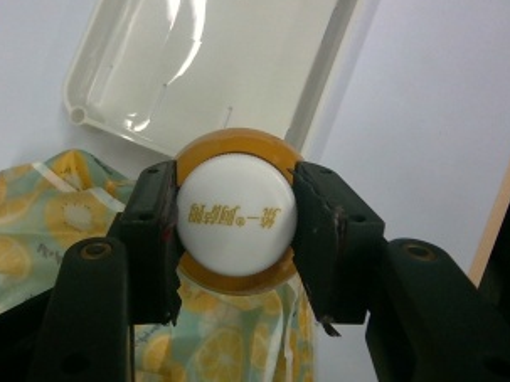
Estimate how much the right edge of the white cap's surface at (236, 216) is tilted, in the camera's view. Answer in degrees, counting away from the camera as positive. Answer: 2
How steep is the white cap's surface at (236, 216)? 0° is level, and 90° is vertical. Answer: 5 degrees.
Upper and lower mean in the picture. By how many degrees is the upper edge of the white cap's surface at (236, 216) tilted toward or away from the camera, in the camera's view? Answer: 7 degrees toward the camera.
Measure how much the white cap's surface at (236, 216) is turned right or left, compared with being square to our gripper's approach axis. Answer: 4 degrees left.
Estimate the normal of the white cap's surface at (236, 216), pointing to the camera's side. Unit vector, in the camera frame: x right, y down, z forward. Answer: (0.08, 0.05, -1.00)
